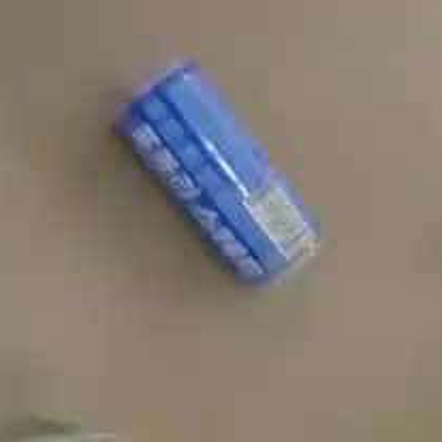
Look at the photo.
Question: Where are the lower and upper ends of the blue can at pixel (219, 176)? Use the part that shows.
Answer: (294, 268) and (144, 84)

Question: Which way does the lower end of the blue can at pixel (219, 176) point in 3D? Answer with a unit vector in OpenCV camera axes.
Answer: [0.64, 0.77, 0.04]

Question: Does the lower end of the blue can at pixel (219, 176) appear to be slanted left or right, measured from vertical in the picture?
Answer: Right

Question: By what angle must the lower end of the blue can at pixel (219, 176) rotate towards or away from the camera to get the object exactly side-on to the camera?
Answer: 0 deg

